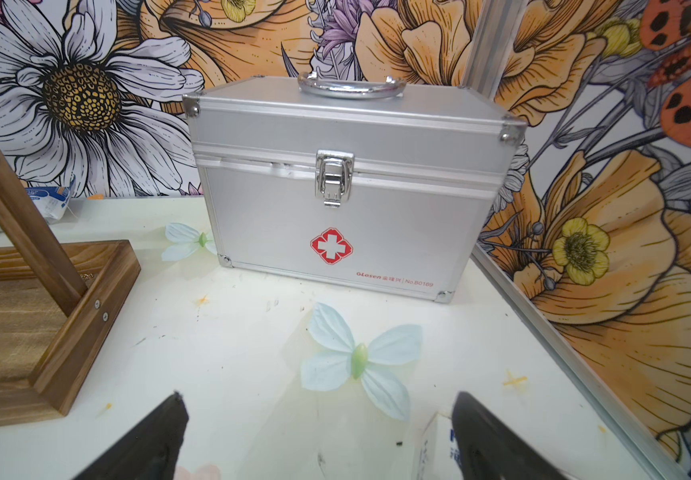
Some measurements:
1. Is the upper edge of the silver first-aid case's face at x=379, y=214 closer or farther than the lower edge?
Closer
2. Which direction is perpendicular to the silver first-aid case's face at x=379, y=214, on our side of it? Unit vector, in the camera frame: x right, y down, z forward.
(-0.12, 0.57, -0.82)
